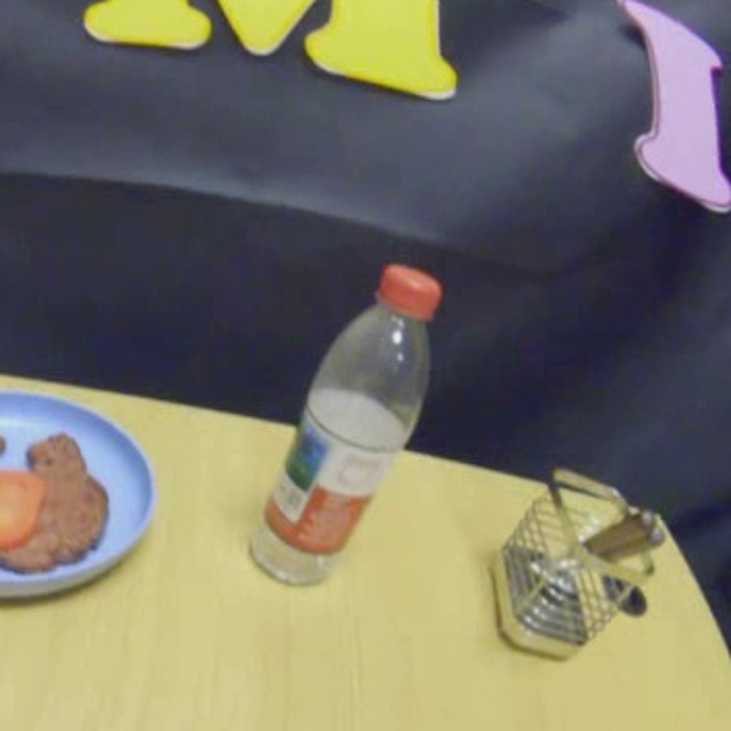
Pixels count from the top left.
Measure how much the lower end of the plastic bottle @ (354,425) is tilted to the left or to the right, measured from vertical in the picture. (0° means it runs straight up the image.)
To the left by 23°
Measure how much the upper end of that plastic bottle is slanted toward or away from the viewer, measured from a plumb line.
Away from the viewer by 5°
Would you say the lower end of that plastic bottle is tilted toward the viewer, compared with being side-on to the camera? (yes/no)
No
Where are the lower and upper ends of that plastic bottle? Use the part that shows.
(279,579) and (412,267)
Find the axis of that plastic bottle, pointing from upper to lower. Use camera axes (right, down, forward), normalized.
(-0.34, 0.90, 0.28)
